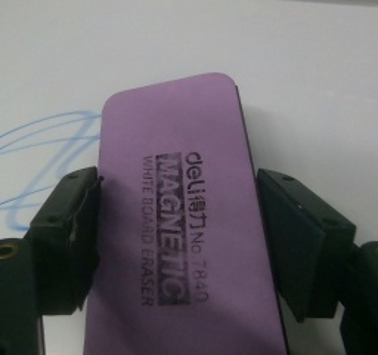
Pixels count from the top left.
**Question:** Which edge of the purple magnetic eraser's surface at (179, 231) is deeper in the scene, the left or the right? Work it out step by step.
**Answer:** Normal (right, down, forward): [-0.12, -0.42, -0.90]
Result: left

